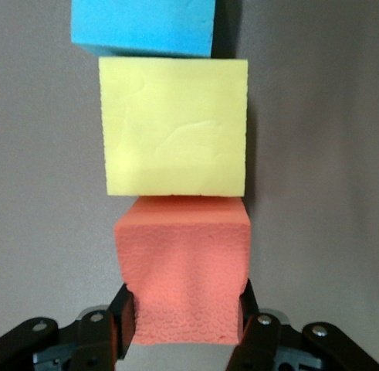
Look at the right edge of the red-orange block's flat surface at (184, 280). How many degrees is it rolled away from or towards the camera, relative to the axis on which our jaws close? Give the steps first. Normal (right, down, forward): (-0.04, 0.19, -0.98)
Line between the fingertips: (1.00, -0.02, -0.06)
Result: away by 1 deg
